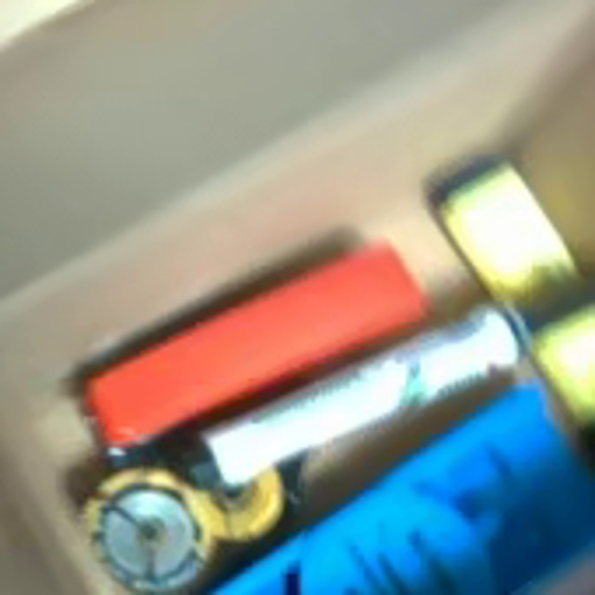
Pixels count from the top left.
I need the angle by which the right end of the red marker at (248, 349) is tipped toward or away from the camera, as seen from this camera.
22° away
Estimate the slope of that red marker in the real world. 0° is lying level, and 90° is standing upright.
5°
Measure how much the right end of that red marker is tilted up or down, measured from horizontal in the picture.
24° up
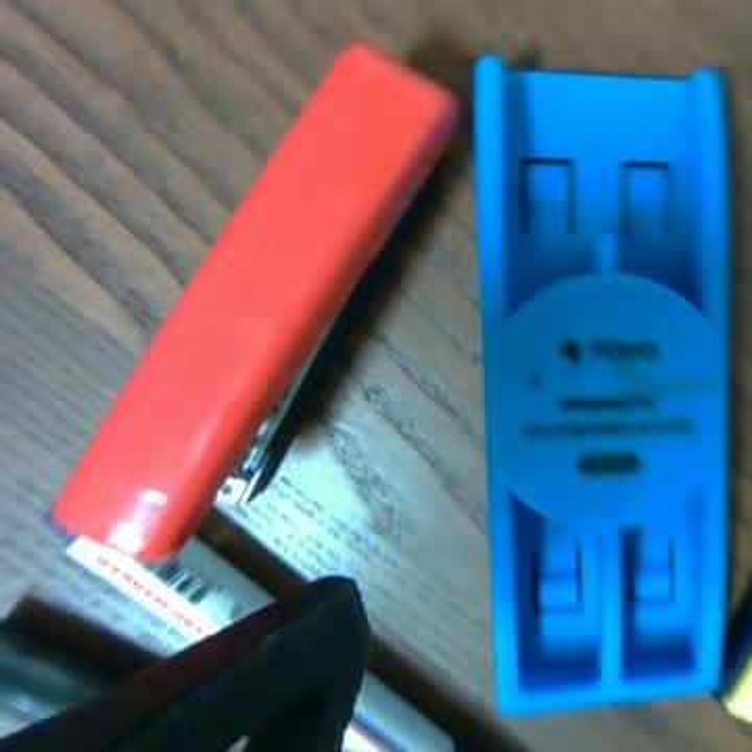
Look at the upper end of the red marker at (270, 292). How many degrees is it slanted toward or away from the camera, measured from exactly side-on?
2° toward
